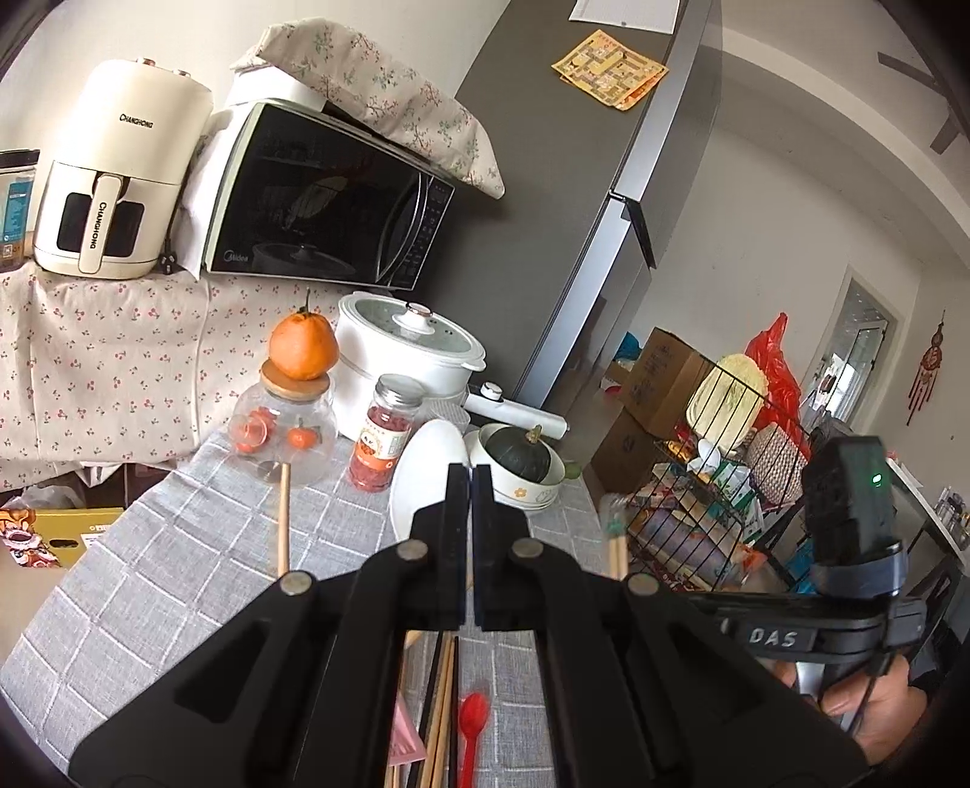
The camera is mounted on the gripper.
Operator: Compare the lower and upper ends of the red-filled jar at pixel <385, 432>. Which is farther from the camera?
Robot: Lower
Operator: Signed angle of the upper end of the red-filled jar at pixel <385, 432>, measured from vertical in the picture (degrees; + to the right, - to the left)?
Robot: 20
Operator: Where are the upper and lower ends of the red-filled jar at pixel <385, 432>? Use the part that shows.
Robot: <406, 375> and <364, 490>
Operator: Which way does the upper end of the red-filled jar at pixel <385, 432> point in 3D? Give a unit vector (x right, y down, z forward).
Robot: [0.40, -0.88, -0.27]
